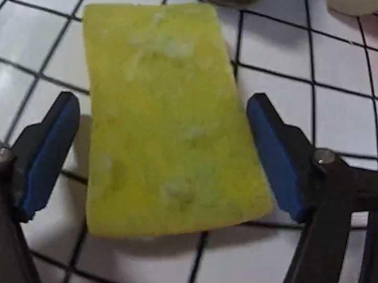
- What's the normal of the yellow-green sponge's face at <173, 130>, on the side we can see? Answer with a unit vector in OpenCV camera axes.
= x=0.15, y=-0.24, z=-0.96
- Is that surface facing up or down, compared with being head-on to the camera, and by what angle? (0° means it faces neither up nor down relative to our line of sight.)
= 16° up
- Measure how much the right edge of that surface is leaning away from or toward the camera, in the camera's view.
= 6° away
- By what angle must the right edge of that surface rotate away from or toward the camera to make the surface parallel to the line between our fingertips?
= turn it 3° toward the camera
